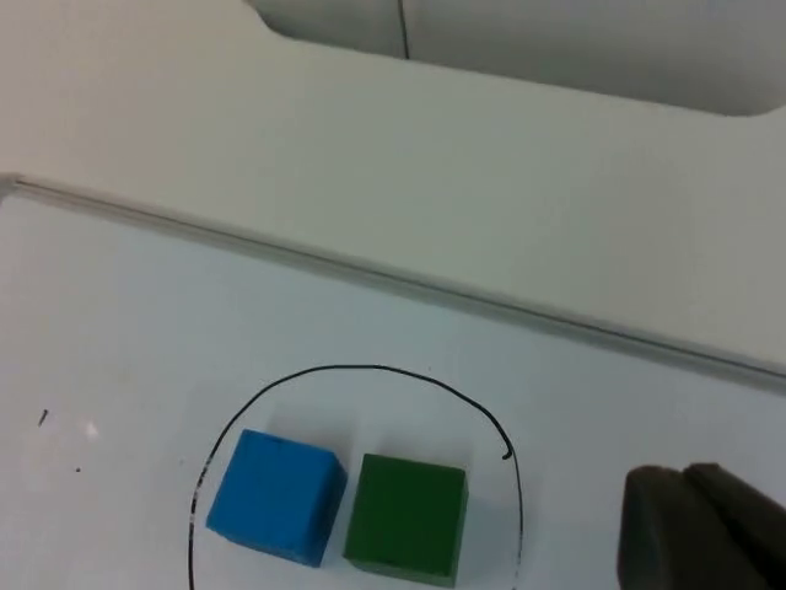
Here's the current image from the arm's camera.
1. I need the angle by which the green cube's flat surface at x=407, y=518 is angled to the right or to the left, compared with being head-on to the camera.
6° left
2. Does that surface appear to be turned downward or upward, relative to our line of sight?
up
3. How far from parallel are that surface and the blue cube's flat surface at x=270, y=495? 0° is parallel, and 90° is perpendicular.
1°
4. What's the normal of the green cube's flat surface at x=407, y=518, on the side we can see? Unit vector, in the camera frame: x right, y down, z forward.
[-0.12, -0.43, -0.90]
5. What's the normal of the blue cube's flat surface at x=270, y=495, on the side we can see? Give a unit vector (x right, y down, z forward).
[-0.12, -0.44, -0.89]
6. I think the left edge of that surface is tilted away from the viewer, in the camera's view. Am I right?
yes
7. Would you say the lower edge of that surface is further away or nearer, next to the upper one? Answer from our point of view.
nearer
